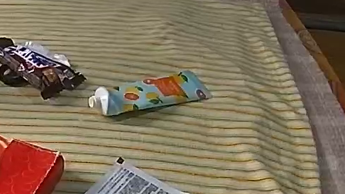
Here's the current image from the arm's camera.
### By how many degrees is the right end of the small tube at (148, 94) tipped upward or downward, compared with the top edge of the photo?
12 degrees up

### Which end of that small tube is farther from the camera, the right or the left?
right

